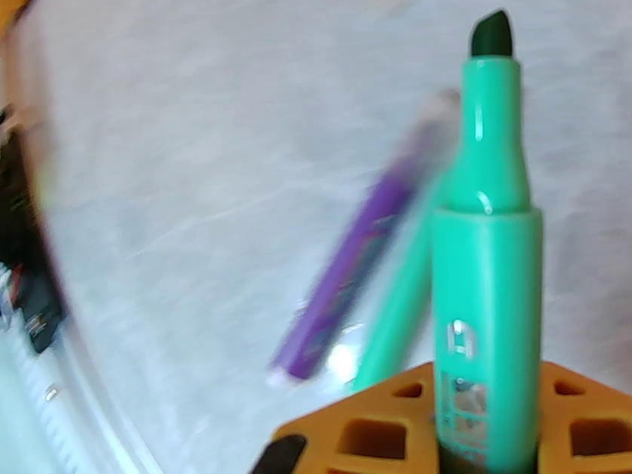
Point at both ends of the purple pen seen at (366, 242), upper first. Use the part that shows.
(459, 93) and (278, 387)
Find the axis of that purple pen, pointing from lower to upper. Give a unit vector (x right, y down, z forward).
x=0.53, y=-0.84, z=-0.08
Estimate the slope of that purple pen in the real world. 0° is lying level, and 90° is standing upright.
5°
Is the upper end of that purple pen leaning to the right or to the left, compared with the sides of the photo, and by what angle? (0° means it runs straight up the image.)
32° right
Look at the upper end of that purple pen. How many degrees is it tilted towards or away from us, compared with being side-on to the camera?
2° towards
